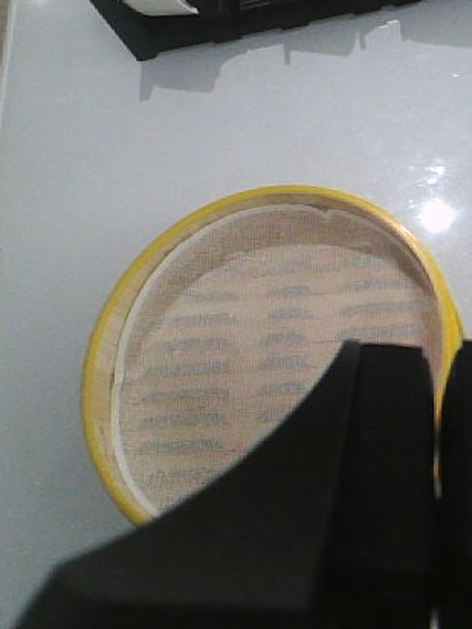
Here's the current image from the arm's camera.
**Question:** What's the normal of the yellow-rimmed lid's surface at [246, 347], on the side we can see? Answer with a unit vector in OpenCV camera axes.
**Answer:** (-0.38, -0.33, -0.86)

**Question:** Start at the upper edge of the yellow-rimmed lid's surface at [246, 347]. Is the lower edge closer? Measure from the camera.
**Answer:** Yes

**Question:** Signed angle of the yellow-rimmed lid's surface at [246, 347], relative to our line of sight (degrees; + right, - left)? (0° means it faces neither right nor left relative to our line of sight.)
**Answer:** -23

